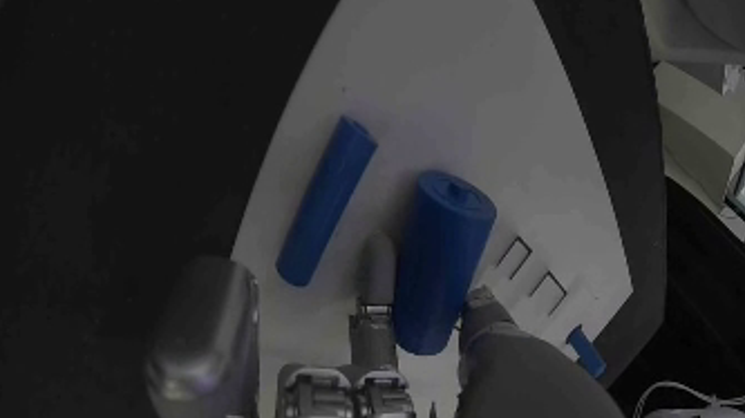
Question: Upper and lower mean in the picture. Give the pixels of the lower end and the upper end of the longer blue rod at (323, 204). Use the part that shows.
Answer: (289, 284) and (361, 125)

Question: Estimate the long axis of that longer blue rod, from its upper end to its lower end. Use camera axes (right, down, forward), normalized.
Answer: [-0.53, 0.82, 0.22]

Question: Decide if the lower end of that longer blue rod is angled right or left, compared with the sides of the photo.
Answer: left

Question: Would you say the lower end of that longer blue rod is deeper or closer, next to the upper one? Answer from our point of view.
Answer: deeper

